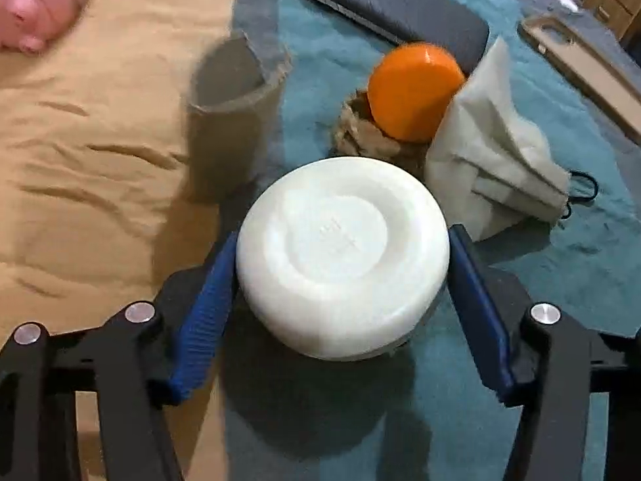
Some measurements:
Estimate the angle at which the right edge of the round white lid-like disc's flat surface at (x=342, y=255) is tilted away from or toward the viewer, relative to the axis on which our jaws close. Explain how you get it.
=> Normal (right, down, forward): (-0.08, -0.43, -0.90)
Line between the fingertips: (1.00, 0.01, -0.03)
Result: 3 degrees toward
